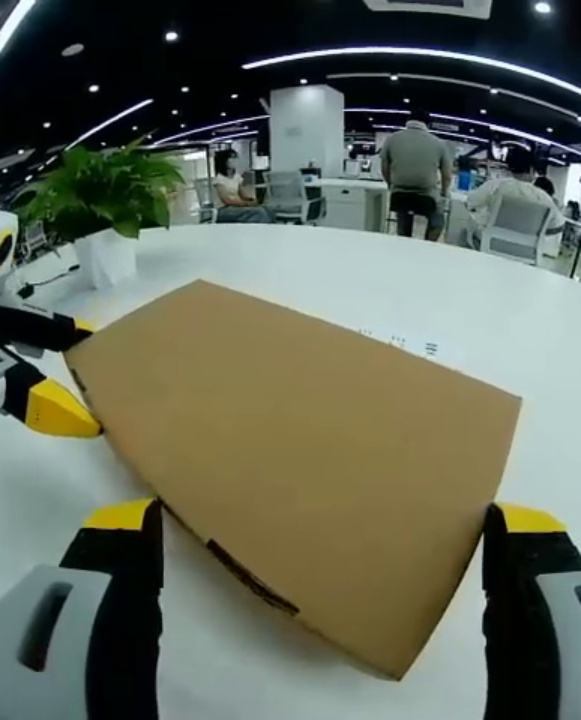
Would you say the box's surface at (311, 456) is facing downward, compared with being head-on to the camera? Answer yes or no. No.
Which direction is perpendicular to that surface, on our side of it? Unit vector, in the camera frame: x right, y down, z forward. [-0.09, -0.80, -0.59]
